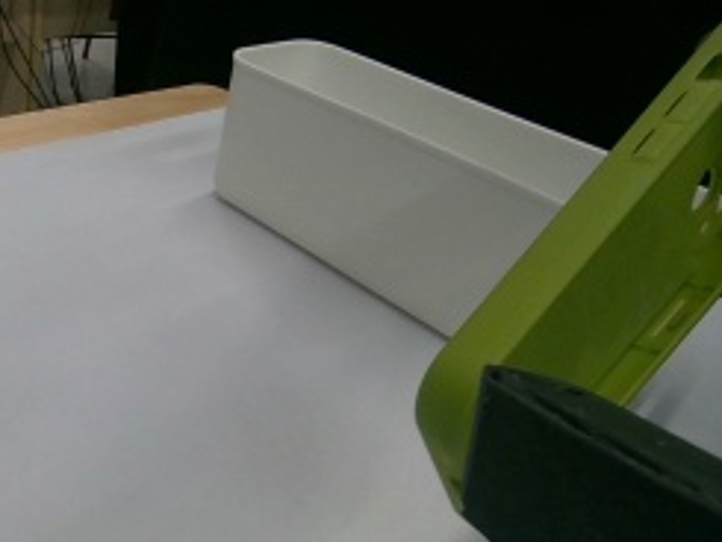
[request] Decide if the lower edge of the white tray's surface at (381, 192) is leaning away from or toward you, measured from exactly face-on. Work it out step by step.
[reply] Normal (right, down, forward): x=-0.52, y=0.31, z=-0.79
Result: Away.
